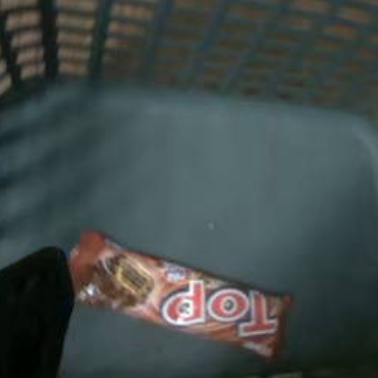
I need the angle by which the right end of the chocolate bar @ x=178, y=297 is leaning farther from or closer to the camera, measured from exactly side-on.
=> Farther from the camera by 9°.
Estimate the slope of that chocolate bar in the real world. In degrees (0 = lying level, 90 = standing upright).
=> 2°.
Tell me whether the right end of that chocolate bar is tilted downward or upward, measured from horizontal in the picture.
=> Downward.
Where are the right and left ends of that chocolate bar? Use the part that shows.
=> x=284, y=330 and x=67, y=263
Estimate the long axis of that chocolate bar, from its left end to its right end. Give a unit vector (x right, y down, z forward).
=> [0.93, 0.36, 0.09]
